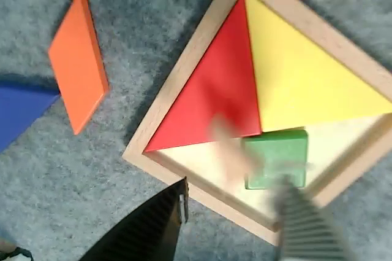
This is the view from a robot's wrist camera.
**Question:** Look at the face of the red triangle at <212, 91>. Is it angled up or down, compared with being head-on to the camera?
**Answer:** down

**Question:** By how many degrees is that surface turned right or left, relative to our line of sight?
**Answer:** 2 deg left

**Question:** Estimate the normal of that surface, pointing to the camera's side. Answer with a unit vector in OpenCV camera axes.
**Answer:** x=-0.09, y=0.37, z=-0.92

